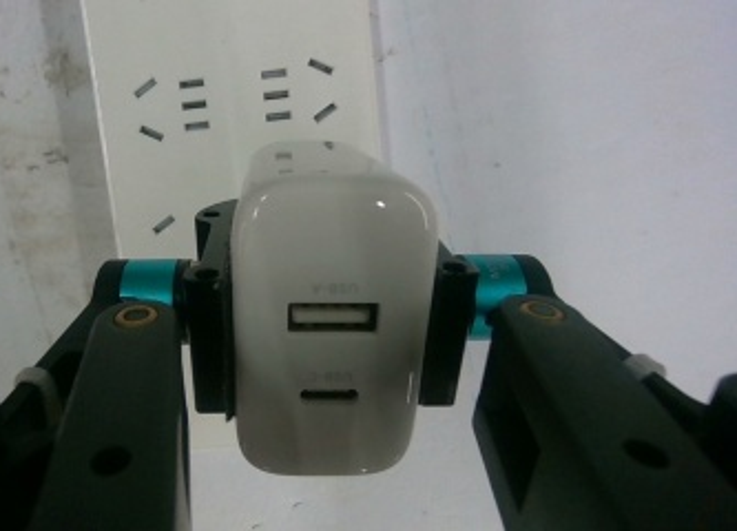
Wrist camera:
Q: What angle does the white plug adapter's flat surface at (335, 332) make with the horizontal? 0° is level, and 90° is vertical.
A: 11 degrees
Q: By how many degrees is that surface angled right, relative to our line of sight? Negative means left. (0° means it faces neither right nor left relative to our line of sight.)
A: 7
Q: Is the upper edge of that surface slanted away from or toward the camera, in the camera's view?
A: toward
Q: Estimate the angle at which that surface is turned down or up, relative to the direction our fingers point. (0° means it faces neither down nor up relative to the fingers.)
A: 0 degrees
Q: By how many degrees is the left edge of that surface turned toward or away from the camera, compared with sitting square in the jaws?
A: 1 degree away
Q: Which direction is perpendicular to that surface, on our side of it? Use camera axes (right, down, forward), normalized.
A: [0.17, 0.31, -0.93]
